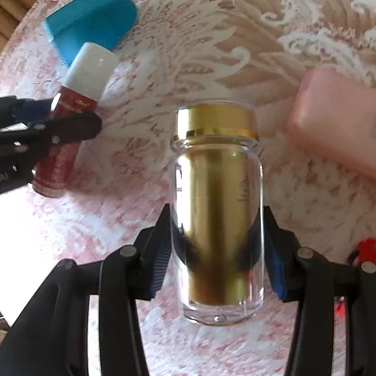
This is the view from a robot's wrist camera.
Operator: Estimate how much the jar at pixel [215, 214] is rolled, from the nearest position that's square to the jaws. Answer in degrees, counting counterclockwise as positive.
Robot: 3
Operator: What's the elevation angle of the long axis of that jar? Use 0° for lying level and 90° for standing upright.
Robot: 3°
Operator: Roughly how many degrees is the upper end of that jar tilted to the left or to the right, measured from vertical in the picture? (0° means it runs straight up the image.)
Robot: left by 3°
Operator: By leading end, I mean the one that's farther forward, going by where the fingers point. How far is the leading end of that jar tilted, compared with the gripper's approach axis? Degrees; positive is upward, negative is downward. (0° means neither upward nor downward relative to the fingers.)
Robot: 68
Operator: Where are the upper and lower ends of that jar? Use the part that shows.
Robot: [210, 100] and [220, 325]
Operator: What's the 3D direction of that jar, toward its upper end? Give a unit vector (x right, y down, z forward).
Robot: x=-0.04, y=-1.00, z=0.00
